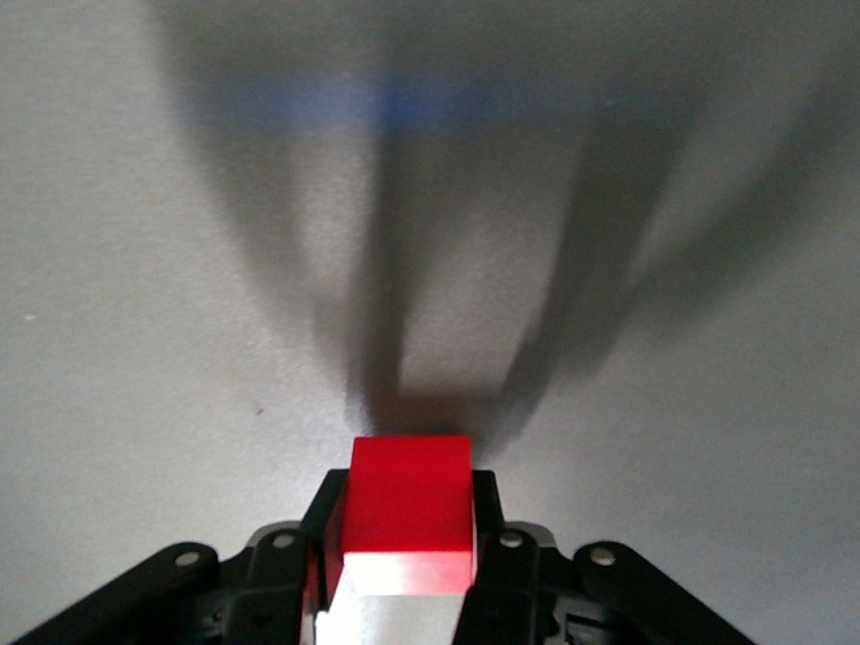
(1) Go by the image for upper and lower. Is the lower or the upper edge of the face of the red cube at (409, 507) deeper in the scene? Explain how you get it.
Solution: Normal (right, down, forward): [-0.02, -0.71, -0.71]
Result: Upper.
